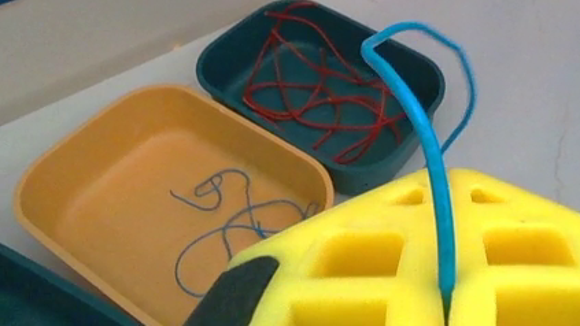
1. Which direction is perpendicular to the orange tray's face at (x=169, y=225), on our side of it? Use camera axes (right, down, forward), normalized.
(-0.11, -0.56, -0.82)
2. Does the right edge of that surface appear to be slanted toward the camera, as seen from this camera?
Yes
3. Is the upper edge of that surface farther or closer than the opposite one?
Farther
